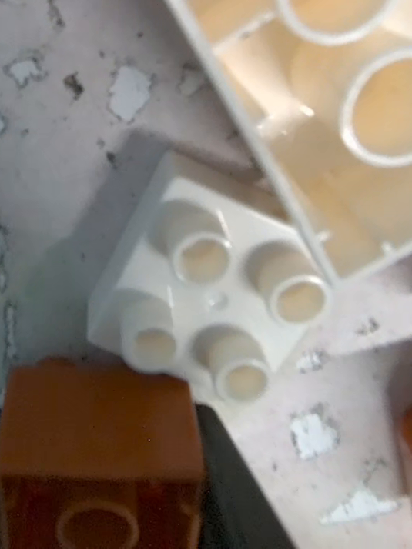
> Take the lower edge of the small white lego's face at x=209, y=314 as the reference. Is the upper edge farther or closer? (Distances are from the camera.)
Closer
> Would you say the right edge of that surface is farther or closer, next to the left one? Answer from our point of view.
Farther
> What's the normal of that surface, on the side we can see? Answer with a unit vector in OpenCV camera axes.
[0.12, 0.58, -0.81]
